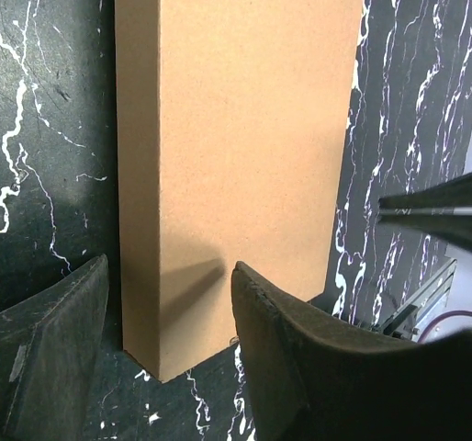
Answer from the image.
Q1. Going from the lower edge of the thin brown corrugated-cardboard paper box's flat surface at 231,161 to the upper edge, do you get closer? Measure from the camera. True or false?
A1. true

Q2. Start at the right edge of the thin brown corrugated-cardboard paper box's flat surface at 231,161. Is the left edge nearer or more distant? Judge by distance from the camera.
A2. nearer

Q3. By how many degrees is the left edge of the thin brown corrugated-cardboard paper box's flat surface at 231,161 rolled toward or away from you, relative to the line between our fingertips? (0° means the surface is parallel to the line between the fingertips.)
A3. 40° toward

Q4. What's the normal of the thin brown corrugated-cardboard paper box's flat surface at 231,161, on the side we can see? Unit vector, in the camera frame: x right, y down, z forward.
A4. x=0.76, y=0.21, z=-0.61

